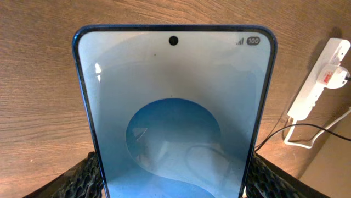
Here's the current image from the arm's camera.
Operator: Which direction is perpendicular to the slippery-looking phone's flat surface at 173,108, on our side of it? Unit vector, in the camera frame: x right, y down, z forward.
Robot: x=-0.03, y=0.39, z=-0.92
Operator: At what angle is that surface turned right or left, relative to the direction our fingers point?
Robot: 1° left
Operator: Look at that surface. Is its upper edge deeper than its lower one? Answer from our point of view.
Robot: no
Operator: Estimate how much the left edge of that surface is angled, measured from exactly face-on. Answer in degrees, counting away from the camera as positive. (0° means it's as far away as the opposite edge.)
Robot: 2
